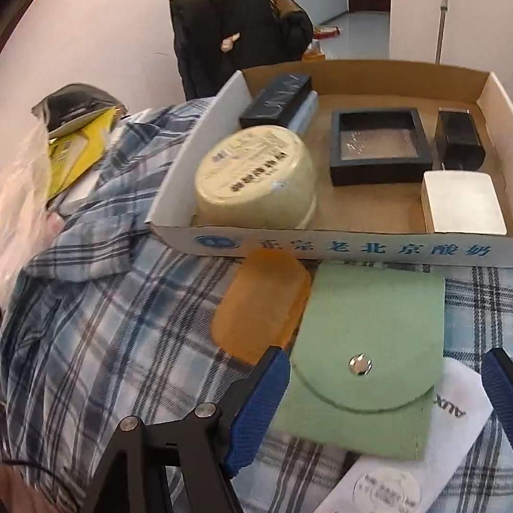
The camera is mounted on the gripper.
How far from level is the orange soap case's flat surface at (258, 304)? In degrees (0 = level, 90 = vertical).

1°

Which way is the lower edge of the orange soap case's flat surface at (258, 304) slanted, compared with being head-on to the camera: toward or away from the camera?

toward

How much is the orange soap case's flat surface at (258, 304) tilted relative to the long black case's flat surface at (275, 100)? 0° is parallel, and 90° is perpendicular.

5°

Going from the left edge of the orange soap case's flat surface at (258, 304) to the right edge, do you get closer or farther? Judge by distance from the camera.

closer

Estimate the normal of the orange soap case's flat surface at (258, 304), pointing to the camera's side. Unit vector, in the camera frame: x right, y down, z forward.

x=-0.32, y=-0.52, z=-0.79

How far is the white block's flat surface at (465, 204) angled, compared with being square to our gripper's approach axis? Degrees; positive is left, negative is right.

-1

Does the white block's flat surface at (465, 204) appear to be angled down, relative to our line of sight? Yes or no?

no

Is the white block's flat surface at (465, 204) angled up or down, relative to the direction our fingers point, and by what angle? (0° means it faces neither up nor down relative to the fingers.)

up by 40°

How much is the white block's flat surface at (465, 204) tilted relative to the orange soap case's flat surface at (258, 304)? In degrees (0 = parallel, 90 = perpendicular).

4°

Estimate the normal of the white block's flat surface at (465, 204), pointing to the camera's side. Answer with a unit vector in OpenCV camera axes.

x=-0.35, y=-0.46, z=-0.81

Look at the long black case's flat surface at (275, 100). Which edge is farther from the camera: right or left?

left

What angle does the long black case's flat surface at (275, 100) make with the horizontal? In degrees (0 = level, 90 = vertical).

5°

